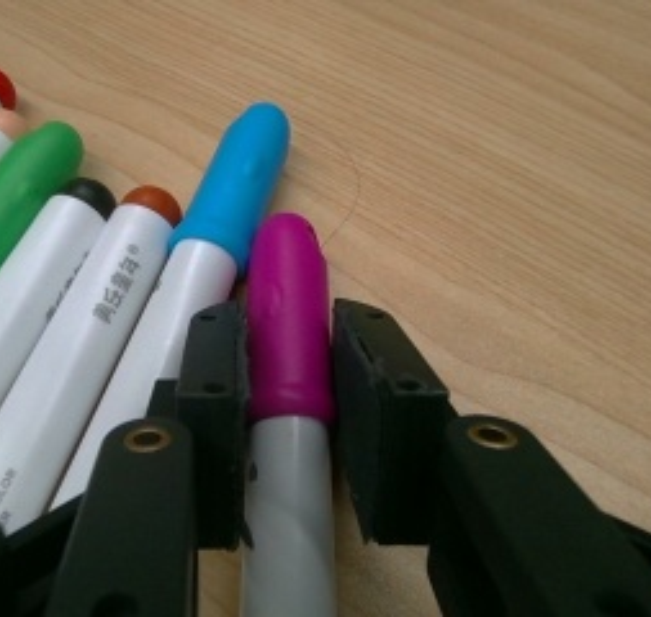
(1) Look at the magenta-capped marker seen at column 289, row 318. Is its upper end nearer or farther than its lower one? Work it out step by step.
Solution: Ends: upper column 287, row 214; lower column 291, row 423
Axis, lower to upper (right, down, forward): (-0.06, -0.80, 0.60)
Result: farther
